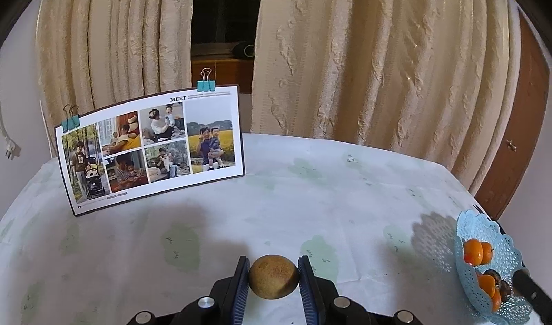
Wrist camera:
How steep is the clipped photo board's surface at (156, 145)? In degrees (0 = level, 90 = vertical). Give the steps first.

Normal (right, down, forward): (0.45, 0.19, -0.87)
Up: (0.10, -0.87, -0.49)
Result: 72°

